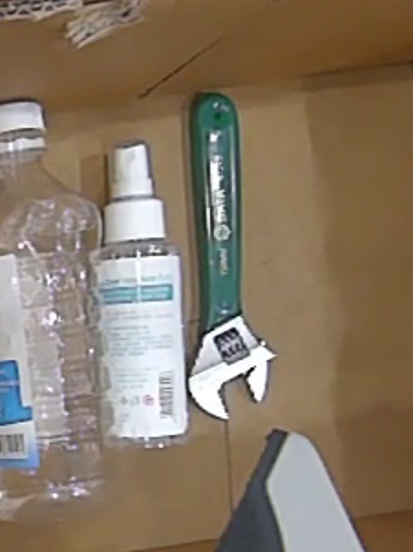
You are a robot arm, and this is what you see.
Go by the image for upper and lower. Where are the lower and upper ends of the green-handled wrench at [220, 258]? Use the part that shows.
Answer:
[230, 417] and [209, 93]
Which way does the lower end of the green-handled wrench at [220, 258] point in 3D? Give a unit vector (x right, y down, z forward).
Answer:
x=0.08, y=1.00, z=0.03
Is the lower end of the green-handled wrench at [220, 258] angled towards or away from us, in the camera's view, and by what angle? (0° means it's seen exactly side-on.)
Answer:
1 degree away
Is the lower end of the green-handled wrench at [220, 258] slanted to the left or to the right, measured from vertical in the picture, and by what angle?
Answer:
4 degrees right
